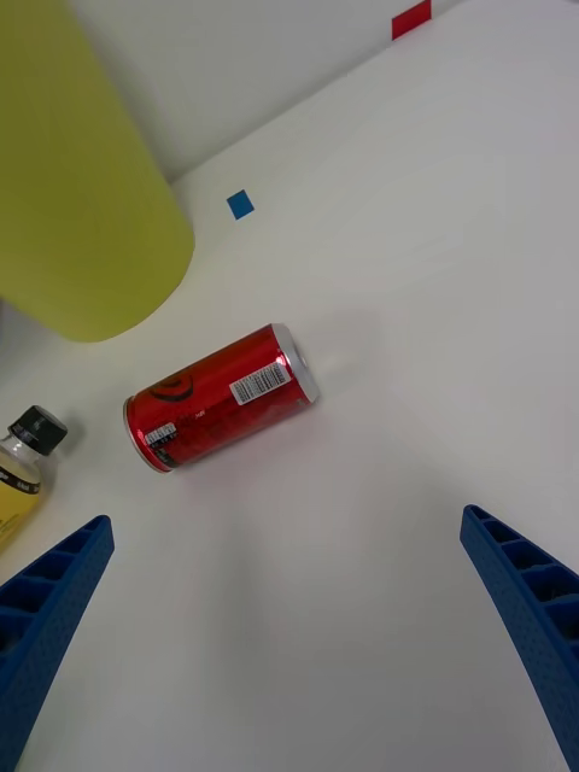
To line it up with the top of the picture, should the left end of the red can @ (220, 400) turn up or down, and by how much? Turn it up by 29°
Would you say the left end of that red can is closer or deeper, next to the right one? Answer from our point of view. Deeper
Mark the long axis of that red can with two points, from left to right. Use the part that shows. (135, 446) and (301, 355)
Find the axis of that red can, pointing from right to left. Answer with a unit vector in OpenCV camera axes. x=-0.87, y=0.47, z=0.11
